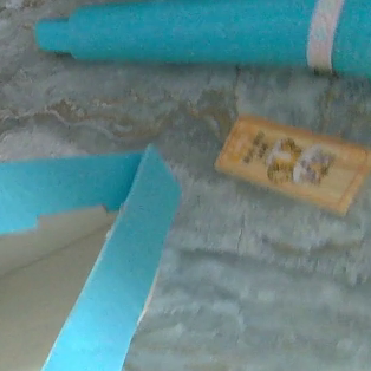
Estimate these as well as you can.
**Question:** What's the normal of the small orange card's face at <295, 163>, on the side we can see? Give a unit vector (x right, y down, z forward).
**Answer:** x=-0.30, y=-0.15, z=-0.94

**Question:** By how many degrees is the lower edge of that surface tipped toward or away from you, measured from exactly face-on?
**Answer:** toward me by 10°

